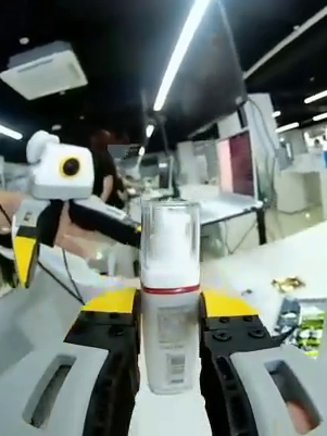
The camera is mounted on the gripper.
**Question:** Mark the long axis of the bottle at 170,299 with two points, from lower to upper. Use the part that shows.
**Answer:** 171,394 and 169,201

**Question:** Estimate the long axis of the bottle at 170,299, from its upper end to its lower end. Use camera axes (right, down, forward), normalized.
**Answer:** x=0.00, y=1.00, z=0.05

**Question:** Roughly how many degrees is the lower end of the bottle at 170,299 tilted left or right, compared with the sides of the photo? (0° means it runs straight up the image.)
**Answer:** 0 degrees

